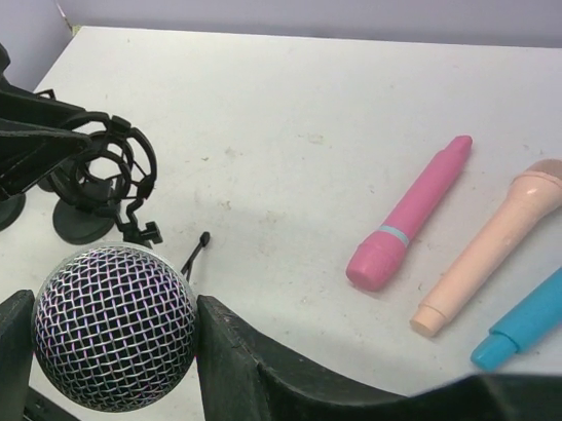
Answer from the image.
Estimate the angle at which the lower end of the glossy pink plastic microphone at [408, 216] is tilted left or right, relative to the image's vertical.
37° left

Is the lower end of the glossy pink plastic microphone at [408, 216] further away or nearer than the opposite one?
Nearer

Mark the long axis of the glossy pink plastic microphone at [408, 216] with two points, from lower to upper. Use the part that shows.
[355, 286] and [468, 136]

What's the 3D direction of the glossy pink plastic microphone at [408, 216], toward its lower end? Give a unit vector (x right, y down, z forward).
x=-0.55, y=0.68, z=-0.48

